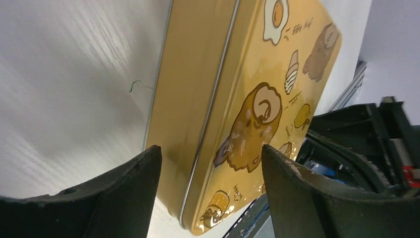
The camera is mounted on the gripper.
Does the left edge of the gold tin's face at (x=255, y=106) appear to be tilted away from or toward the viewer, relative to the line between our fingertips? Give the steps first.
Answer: Normal (right, down, forward): x=0.71, y=0.38, z=-0.60
Line between the fingertips: x=1.00, y=-0.01, z=-0.01
Result: toward
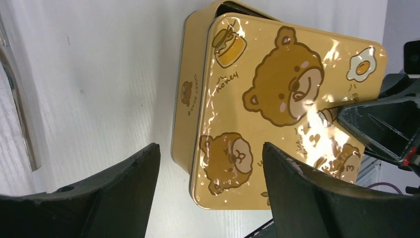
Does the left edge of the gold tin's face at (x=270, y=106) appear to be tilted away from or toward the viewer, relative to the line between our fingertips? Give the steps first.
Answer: Normal (right, down, forward): x=0.19, y=0.18, z=-0.96
Line between the fingertips: x=1.00, y=-0.01, z=-0.01
Result: toward
